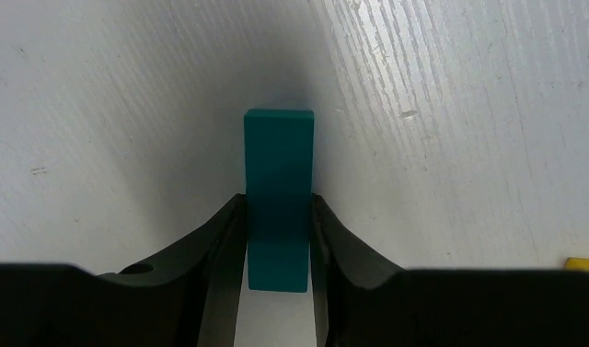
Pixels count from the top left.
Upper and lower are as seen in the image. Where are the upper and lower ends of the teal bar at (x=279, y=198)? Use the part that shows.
(x=283, y=110) and (x=276, y=291)

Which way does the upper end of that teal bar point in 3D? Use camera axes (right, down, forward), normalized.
x=0.05, y=-0.94, z=-0.35

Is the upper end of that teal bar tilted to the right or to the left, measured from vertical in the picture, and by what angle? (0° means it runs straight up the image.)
2 degrees right.

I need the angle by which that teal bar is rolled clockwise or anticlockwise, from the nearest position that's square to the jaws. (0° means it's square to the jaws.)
3 degrees clockwise.

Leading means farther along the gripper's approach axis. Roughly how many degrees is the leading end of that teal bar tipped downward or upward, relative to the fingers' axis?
58 degrees up.

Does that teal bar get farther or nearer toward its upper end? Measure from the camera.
Nearer.

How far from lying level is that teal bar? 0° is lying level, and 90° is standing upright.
1 degree.

